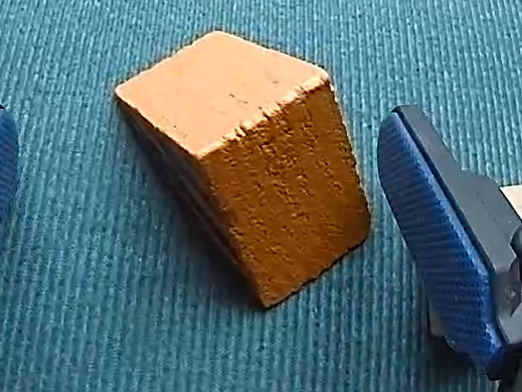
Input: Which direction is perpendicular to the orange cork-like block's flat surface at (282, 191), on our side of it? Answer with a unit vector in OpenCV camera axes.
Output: (0.50, 0.41, -0.76)
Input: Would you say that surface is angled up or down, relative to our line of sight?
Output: Down.
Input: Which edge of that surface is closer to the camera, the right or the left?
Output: The left edge.
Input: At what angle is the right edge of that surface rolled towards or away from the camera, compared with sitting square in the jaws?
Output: Away from the camera by 24°.
